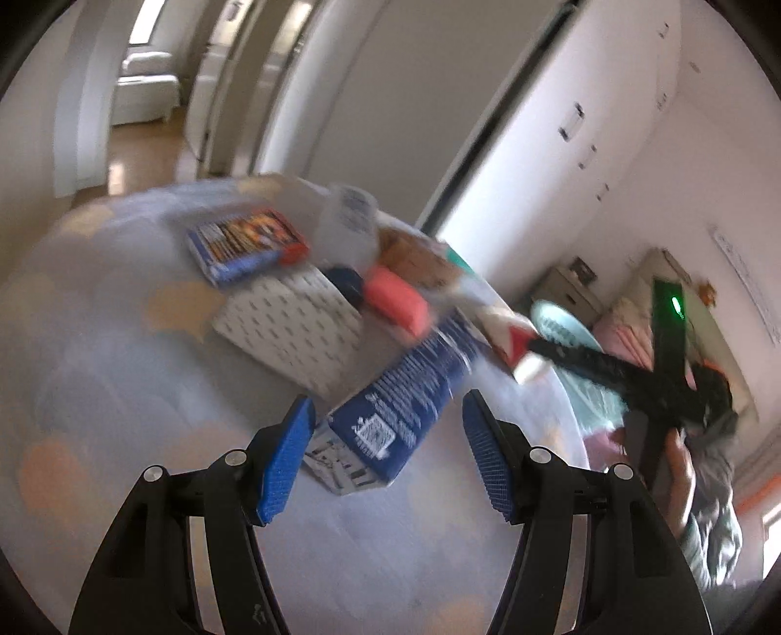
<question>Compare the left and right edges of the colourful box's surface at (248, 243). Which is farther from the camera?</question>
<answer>The right edge</answer>
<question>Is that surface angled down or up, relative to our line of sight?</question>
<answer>Up</answer>
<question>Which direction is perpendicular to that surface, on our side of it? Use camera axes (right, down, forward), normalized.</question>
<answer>x=0.42, y=-0.64, z=-0.64</answer>
